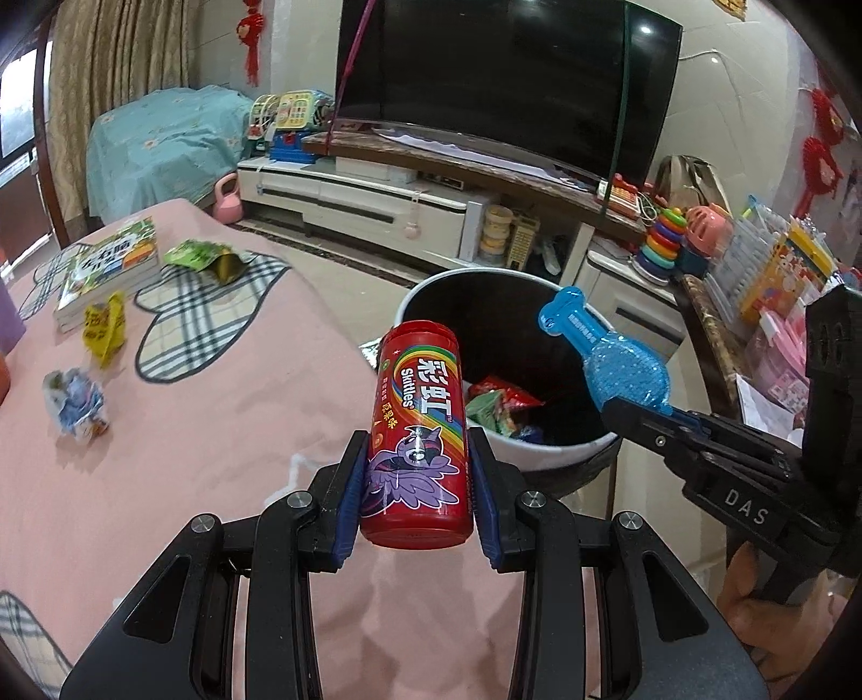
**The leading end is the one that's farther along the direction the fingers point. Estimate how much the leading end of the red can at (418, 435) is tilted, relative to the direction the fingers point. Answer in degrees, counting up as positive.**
29

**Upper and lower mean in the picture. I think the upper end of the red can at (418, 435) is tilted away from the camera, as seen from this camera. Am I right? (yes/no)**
yes

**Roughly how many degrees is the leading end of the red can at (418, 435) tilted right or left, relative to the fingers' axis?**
right by 2°

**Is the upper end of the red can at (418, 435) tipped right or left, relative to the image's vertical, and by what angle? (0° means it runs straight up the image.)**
right by 1°

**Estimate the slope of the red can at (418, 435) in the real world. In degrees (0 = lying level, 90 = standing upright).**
3°

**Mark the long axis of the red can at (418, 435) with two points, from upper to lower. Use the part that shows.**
(420, 320) and (416, 549)

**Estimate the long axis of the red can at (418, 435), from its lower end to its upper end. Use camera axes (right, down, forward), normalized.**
x=-0.01, y=-0.69, z=0.72

